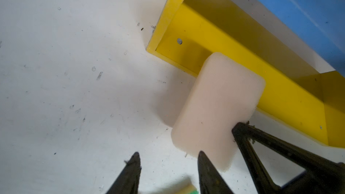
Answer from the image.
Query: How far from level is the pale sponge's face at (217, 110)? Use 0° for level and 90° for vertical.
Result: 21 degrees
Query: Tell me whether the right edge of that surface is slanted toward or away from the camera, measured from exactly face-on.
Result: away from the camera
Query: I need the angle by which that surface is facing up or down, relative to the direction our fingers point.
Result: 28 degrees up
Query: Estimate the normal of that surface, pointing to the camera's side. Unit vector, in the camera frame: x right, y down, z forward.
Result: (0.11, 0.05, -0.99)
